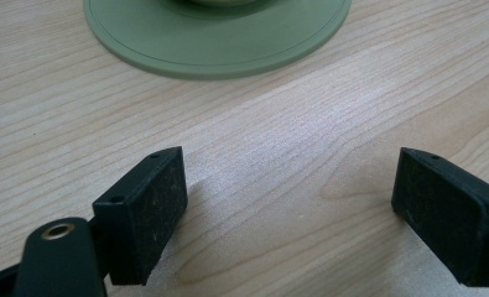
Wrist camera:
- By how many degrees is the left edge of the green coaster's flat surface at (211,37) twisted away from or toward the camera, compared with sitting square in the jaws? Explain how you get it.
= Normal (right, down, forward): x=-0.06, y=-0.45, z=-0.89
Line between the fingertips: x=1.00, y=0.00, z=-0.07
Result: 0°
